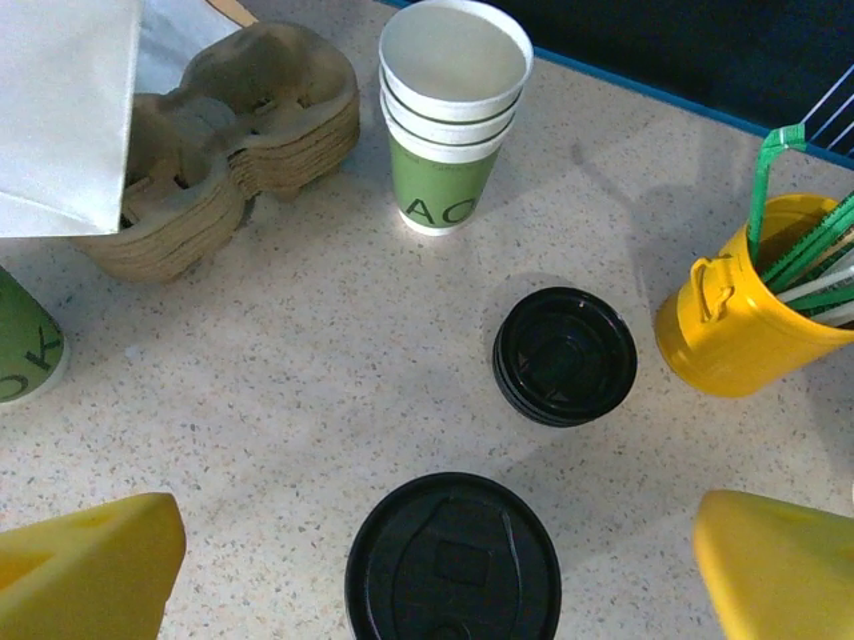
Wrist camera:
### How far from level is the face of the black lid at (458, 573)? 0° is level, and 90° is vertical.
3°

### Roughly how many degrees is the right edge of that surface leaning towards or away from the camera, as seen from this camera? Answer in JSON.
{"direction": "away", "degrees": 5}

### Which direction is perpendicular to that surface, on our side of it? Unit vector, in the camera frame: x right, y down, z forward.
(0.03, -0.46, -0.89)

